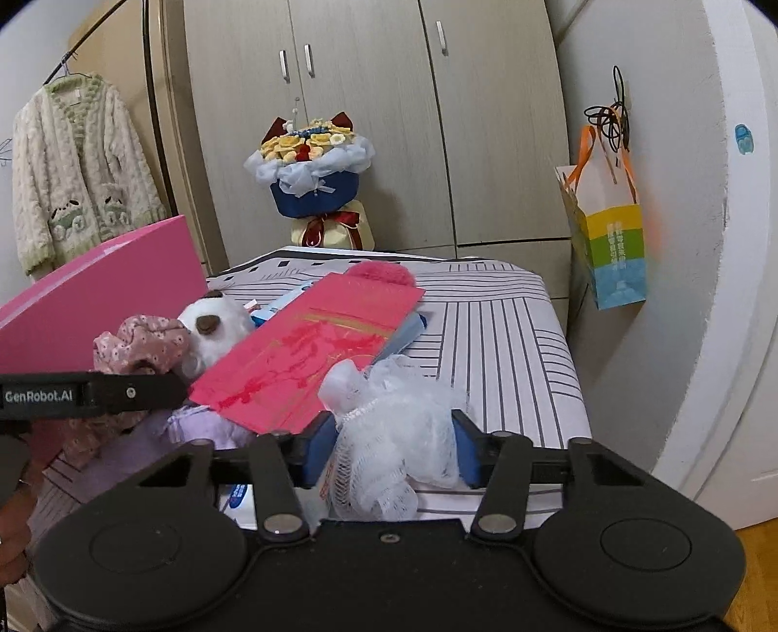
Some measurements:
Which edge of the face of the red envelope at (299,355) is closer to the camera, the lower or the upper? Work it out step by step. Normal (right, down, forward): x=-0.02, y=-0.85, z=-0.52
Result: Lower
